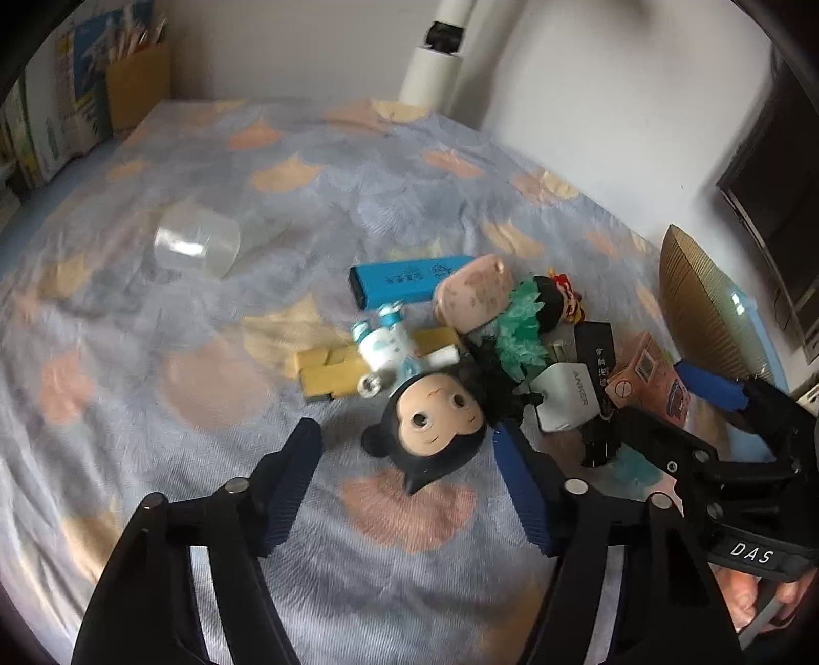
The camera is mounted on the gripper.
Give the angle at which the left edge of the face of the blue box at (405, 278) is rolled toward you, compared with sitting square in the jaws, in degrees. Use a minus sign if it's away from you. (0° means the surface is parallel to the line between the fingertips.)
14

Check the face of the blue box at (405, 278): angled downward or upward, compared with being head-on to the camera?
Up

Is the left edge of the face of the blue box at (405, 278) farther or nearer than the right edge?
Nearer

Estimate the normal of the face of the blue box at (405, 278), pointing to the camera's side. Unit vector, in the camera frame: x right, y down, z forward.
(0.26, -0.50, -0.83)

